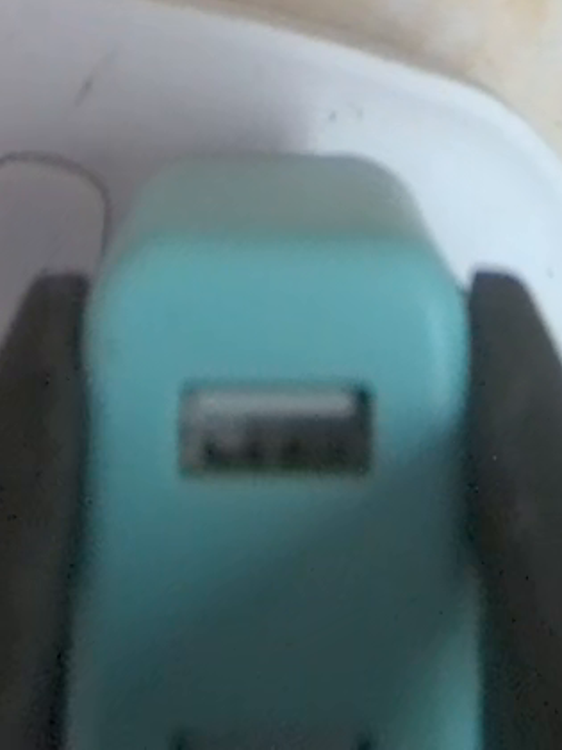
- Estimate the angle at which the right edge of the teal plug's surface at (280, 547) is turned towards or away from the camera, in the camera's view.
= away by 4°
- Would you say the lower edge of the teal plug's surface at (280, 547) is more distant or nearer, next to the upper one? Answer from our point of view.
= more distant
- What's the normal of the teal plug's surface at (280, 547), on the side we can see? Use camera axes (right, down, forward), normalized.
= x=0.06, y=0.34, z=-0.94
